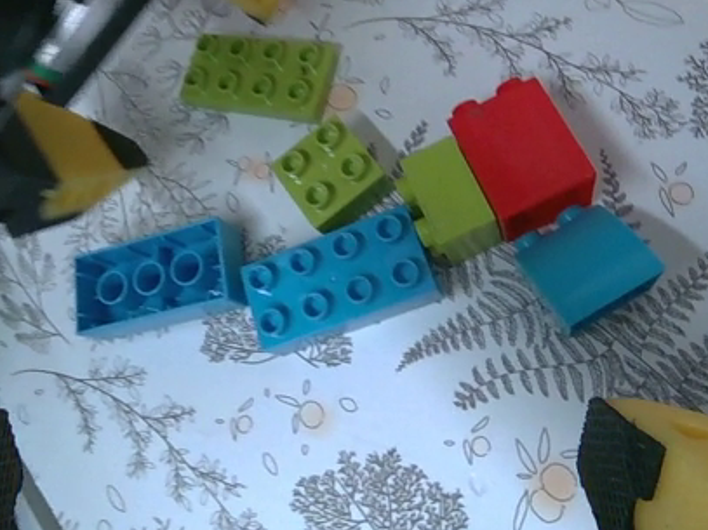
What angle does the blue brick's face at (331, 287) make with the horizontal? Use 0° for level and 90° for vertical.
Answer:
1 degree.
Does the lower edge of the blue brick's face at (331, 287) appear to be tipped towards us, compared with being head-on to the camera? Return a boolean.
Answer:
True
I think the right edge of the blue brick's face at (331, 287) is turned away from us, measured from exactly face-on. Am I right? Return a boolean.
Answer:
False
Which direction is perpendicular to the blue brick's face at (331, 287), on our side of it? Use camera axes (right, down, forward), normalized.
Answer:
x=-0.25, y=-0.21, z=-0.94
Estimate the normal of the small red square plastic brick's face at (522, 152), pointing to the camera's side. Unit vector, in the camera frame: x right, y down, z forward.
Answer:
x=-0.25, y=-0.22, z=-0.94
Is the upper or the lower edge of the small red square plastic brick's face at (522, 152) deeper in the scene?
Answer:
Upper.
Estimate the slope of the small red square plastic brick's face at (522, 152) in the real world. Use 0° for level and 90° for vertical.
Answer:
1 degree.
